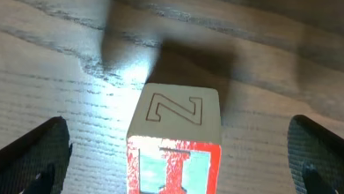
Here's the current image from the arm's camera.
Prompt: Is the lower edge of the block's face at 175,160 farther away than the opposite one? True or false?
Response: true

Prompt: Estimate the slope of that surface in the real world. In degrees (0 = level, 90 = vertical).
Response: 2 deg

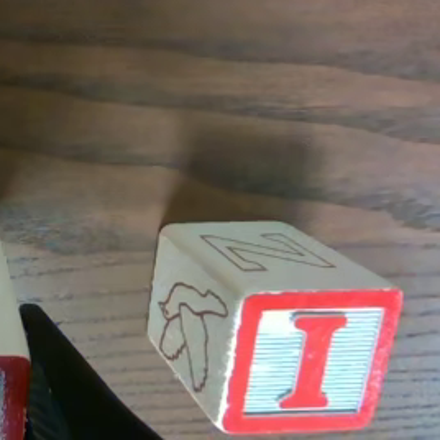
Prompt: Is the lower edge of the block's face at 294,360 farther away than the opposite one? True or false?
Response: true

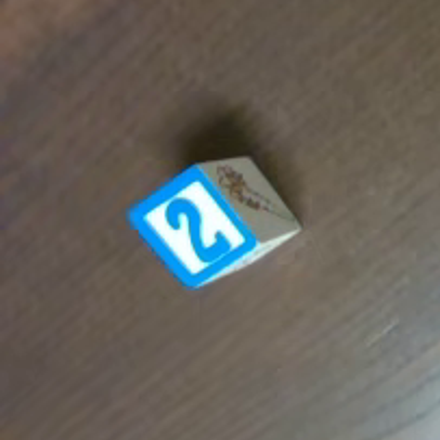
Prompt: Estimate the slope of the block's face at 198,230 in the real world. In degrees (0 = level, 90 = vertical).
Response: 2 deg

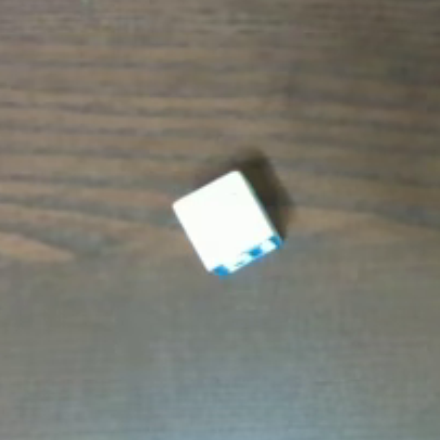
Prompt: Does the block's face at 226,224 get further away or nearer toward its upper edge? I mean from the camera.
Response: further away

